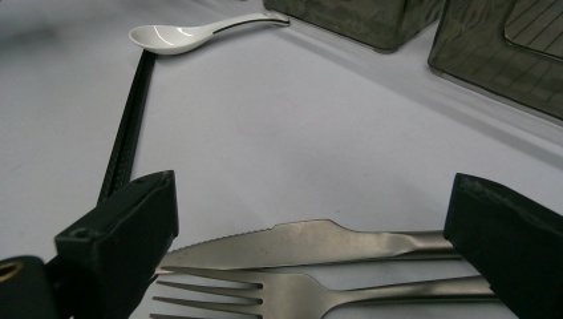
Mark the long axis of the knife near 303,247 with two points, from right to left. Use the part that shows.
456,239 and 158,254
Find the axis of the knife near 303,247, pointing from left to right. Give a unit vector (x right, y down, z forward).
(0.99, -0.08, -0.10)
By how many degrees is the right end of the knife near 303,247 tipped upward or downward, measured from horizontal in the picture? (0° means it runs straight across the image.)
upward by 3°
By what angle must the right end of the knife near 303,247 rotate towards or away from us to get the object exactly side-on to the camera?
turn it away from us by 4°
